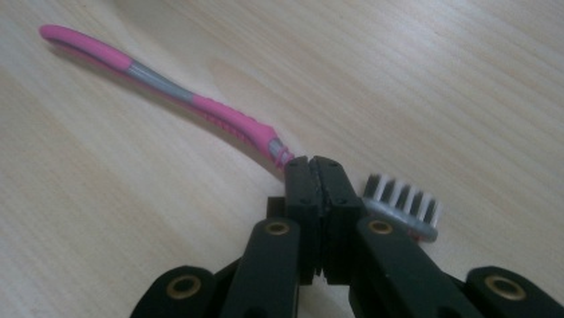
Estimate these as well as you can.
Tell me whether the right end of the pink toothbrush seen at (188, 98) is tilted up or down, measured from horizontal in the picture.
Down.
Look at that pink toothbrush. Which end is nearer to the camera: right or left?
Right.
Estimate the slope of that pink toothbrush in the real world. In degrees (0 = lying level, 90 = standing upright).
2°.
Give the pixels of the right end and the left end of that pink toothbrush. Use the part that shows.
(293, 155) and (43, 21)
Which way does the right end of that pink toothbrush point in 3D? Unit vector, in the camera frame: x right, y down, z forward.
x=0.87, y=0.47, z=-0.11
